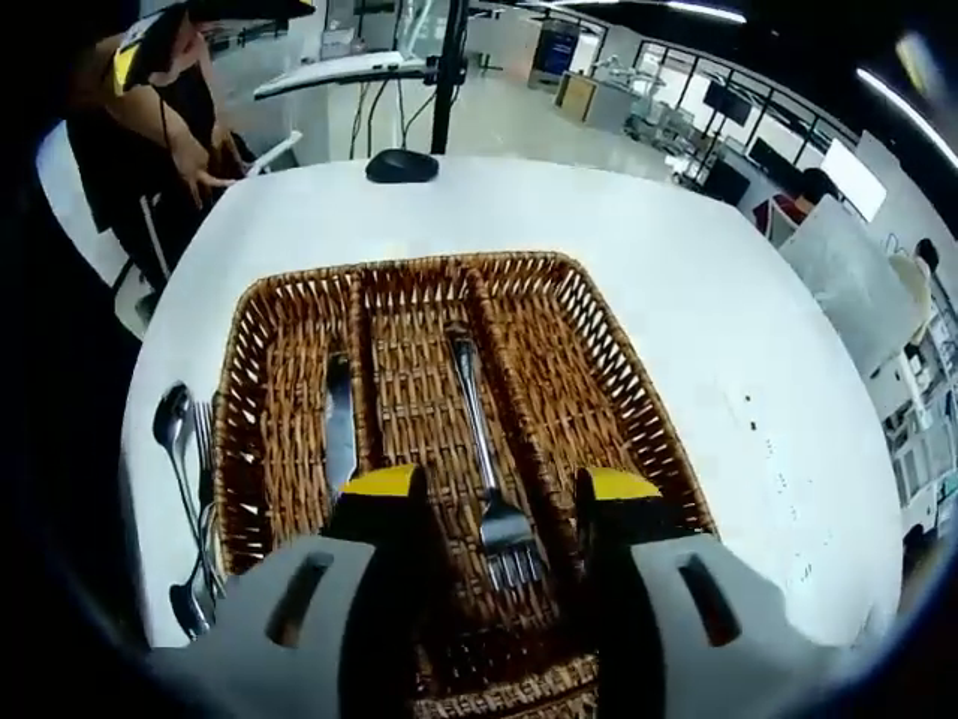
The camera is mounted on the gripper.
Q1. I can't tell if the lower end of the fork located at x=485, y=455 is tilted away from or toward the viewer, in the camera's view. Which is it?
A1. Toward

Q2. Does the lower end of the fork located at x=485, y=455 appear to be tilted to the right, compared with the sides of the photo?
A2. Yes

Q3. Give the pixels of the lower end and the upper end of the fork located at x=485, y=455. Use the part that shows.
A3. x=520, y=586 and x=455, y=321

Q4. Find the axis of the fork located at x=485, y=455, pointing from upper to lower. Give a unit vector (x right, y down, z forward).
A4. [0.21, 0.84, -0.51]

